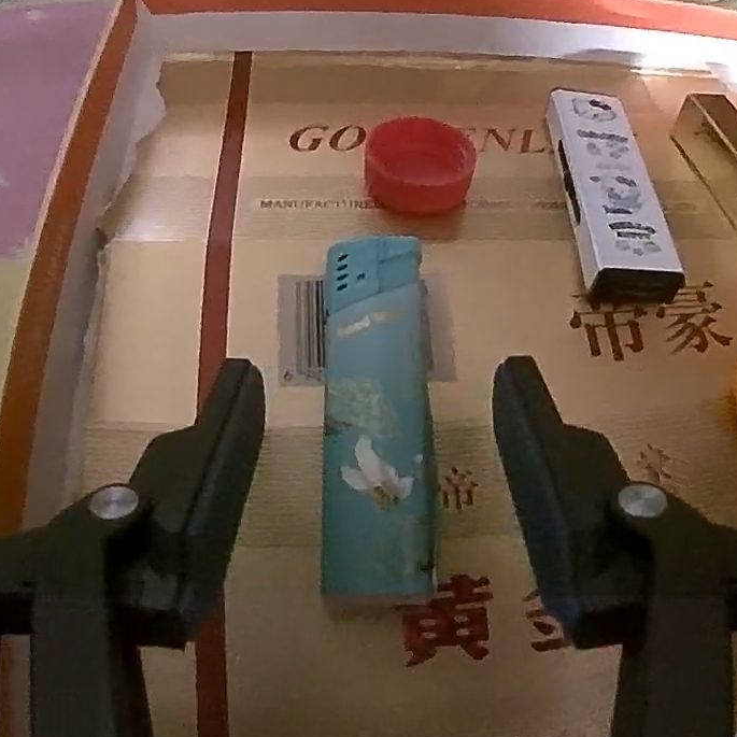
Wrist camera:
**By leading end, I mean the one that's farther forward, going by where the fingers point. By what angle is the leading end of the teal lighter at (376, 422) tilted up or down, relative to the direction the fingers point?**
Up by 39°

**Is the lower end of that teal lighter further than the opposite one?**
No

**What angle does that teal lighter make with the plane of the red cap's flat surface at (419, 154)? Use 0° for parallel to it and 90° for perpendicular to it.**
3°

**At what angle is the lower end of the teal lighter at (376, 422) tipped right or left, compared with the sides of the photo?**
Right by 2°

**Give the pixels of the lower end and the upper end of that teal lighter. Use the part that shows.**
(384, 607) and (369, 236)

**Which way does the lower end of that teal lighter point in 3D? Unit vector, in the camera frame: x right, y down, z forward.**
x=0.03, y=0.93, z=-0.36

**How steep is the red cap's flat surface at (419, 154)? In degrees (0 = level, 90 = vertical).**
2°

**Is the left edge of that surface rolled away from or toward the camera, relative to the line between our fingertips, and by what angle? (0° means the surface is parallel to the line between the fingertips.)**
Toward by 3°

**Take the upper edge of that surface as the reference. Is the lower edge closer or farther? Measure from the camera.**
Closer

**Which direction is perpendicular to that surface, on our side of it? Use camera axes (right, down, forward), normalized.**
x=0.06, y=-0.42, z=-0.91

